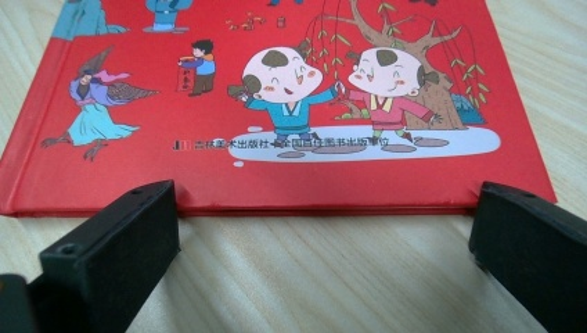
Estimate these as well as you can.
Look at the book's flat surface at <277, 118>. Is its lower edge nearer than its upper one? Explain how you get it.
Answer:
Normal (right, down, forward): (-0.03, -0.42, -0.91)
Result: yes
